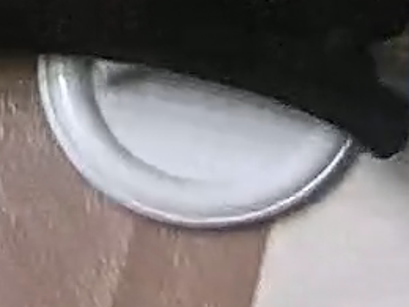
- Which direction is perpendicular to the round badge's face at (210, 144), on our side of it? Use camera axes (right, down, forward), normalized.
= (0.24, -0.21, -0.95)
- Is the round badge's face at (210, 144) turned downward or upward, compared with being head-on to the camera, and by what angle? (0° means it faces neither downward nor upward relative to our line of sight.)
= Up by 13 degrees
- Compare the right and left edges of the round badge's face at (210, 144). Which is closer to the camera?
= Left
